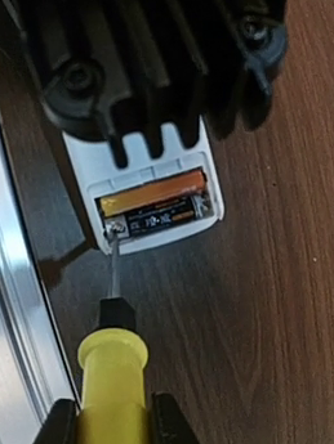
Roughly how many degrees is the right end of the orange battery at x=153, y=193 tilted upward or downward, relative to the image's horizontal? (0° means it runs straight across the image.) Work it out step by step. Ends: right x=205, y=177; left x=100, y=208
Result: 16 degrees upward.
